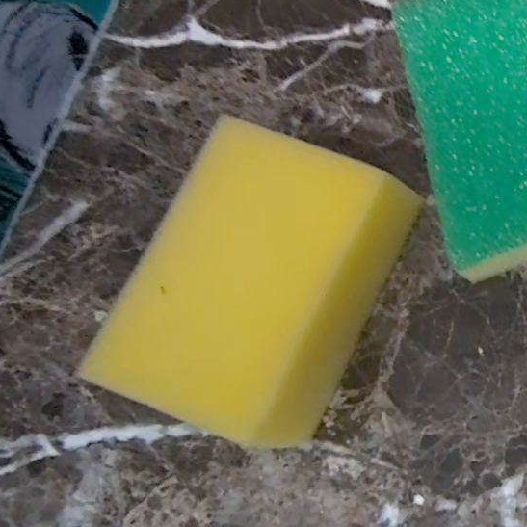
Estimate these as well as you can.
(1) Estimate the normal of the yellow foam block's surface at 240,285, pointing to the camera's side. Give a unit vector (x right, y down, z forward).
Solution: (-0.58, -0.25, -0.77)
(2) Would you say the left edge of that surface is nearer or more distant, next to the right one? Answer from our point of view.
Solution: More distant.
